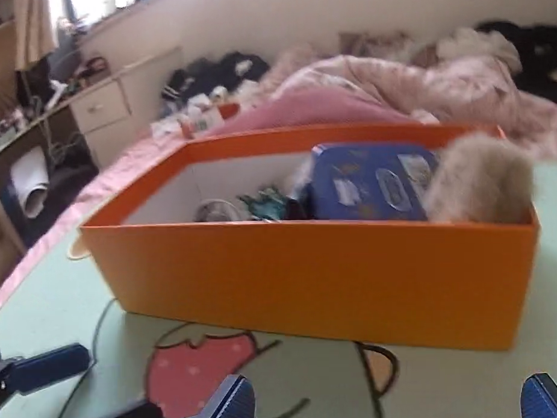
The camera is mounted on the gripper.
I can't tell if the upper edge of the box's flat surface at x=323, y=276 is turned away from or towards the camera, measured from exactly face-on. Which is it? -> Towards the camera.
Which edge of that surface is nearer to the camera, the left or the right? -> The right edge.
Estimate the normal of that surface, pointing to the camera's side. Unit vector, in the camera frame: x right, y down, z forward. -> [-0.38, 0.51, -0.77]
